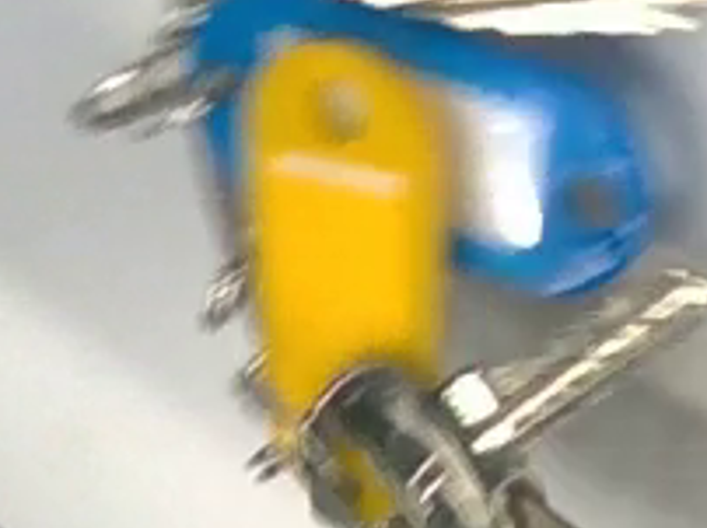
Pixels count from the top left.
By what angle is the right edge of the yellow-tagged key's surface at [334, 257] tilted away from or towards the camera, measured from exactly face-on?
34 degrees towards
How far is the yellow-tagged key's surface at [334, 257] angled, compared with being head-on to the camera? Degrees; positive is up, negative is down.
-19
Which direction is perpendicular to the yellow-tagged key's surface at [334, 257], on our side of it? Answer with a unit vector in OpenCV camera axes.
[-0.53, 0.27, -0.80]
